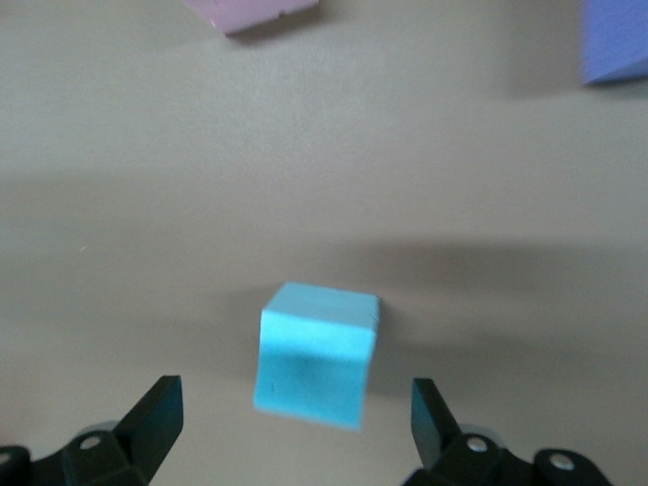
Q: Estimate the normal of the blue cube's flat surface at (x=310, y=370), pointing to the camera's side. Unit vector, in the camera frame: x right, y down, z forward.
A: [-0.17, 0.15, -0.97]
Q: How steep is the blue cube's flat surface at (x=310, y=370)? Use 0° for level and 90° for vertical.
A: 1°
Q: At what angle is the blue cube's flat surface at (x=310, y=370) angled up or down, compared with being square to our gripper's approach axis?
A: 2° down
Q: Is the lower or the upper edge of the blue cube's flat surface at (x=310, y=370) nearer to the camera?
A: upper
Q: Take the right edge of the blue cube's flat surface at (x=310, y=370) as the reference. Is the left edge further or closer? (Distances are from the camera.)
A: further
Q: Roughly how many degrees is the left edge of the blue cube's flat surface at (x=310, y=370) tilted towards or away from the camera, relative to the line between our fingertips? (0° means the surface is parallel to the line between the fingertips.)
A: 10° away
